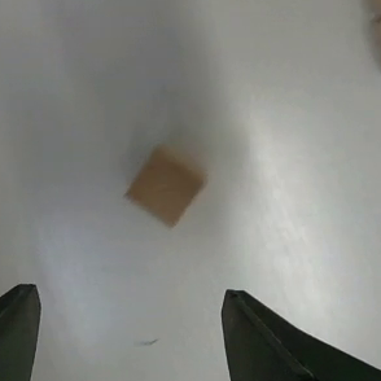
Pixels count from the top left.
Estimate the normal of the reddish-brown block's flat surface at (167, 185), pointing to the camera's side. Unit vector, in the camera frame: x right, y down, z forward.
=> [-0.01, 0.10, -0.99]
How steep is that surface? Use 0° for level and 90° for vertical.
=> 1°
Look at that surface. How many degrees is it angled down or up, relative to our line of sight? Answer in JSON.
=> {"direction": "down", "degrees": 5}
